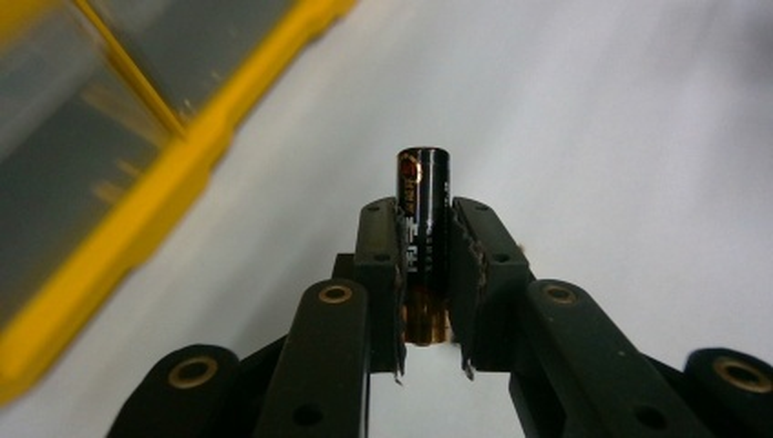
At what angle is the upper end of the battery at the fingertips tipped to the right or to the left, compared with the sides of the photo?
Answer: Left by 3 deg.
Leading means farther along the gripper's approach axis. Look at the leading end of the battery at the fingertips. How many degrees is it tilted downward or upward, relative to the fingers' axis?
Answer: Up by 61 deg.
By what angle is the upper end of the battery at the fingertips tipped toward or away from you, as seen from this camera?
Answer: Away by 8 deg.
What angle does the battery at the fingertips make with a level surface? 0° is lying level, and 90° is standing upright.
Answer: 10 deg.
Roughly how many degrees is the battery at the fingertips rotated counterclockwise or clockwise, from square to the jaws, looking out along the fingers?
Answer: CCW by 2 deg.
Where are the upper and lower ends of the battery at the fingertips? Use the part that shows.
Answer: (422, 148) and (432, 344)
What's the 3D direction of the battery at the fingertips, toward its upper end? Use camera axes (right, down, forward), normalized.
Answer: [-0.03, -0.98, 0.20]
